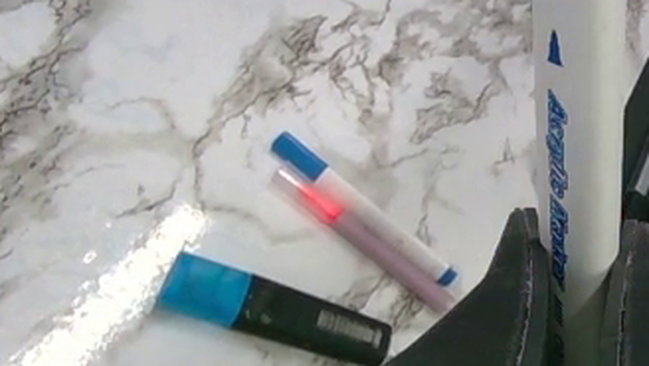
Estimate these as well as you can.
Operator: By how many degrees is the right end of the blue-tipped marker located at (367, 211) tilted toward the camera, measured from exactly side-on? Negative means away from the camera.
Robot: 1
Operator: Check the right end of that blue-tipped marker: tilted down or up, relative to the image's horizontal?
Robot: down
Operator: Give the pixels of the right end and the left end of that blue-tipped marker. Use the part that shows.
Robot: (454, 281) and (276, 138)
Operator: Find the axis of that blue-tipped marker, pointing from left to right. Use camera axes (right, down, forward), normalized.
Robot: x=0.76, y=0.65, z=-0.09
